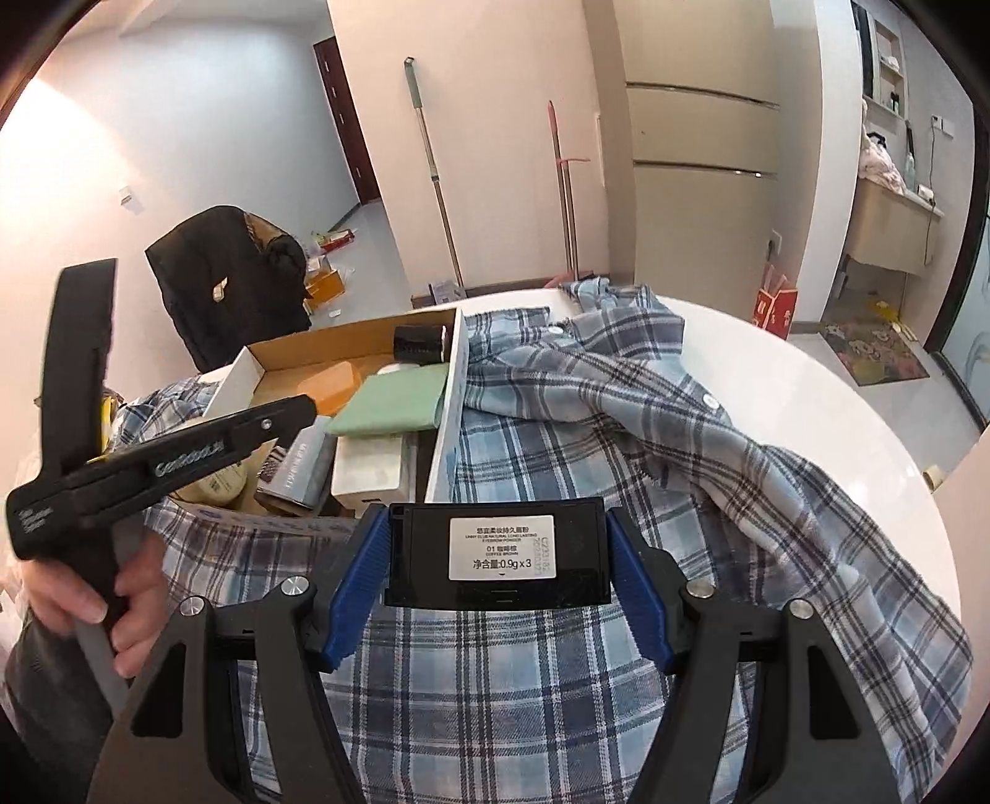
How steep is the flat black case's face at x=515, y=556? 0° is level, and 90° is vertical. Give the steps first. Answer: Normal (right, down, forward): x=-0.06, y=-0.50, z=-0.86
Up: x=-0.15, y=-0.68, z=-0.72
Result: 14°.
